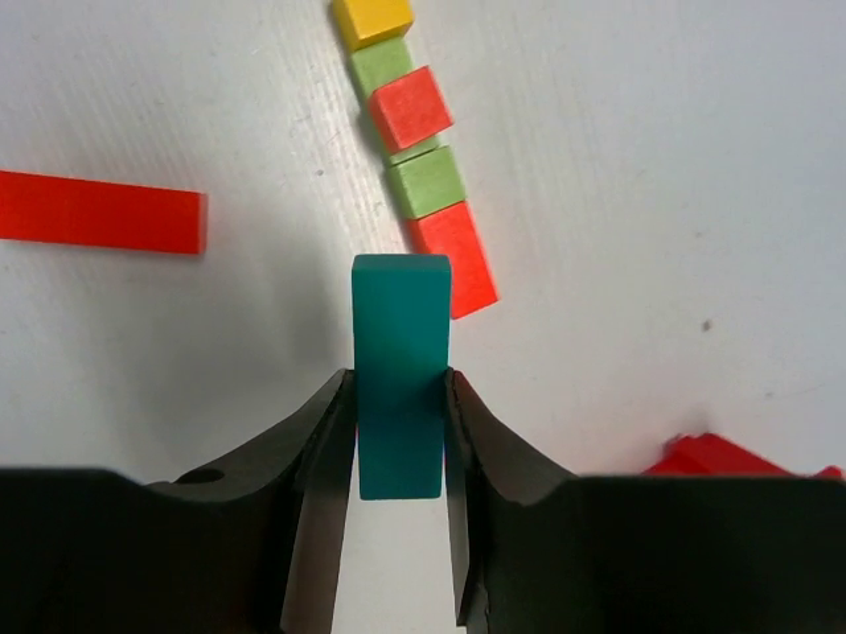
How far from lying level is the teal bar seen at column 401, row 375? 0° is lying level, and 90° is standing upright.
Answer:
10 degrees
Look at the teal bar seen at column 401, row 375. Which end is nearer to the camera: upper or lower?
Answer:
Upper
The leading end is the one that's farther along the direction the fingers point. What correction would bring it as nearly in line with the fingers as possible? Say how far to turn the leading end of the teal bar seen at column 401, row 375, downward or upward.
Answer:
Turn it 61 degrees down
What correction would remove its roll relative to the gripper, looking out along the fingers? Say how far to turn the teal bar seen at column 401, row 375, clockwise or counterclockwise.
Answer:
Turn it 2 degrees CCW
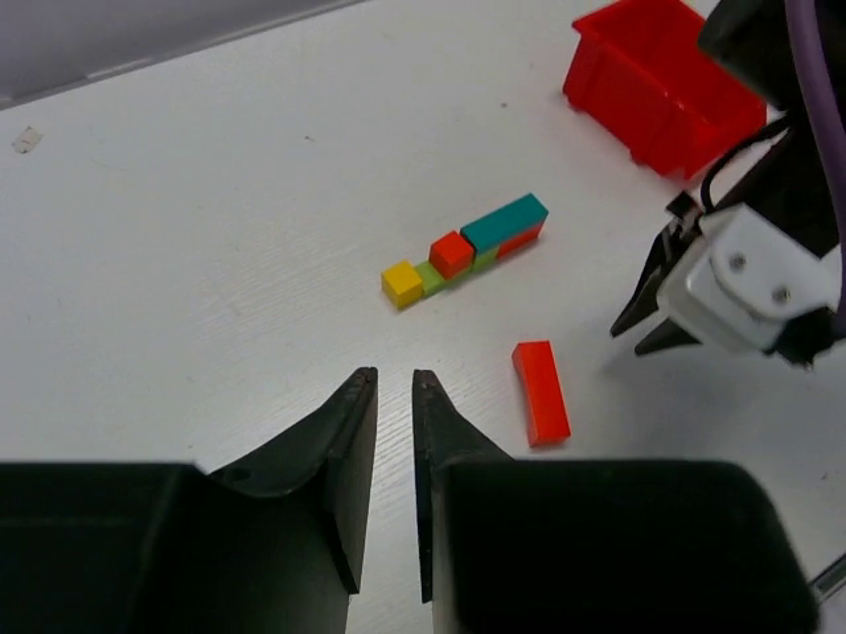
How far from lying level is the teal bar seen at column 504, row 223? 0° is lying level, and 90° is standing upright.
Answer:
0 degrees
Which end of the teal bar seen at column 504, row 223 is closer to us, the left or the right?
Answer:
Left
